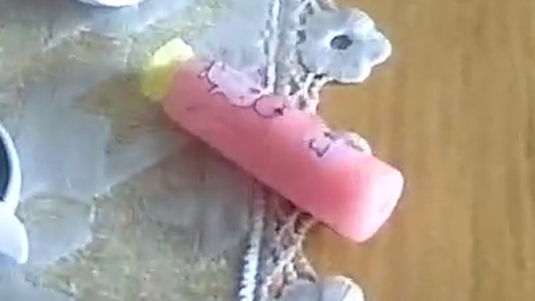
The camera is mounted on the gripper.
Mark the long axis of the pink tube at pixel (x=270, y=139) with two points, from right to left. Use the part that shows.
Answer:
(x=391, y=216) and (x=150, y=59)
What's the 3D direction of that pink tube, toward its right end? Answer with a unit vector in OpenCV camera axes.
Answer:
x=0.76, y=0.50, z=-0.42
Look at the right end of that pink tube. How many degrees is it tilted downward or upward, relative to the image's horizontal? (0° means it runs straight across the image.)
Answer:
down by 33°
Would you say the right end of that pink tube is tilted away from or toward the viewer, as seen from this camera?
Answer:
toward
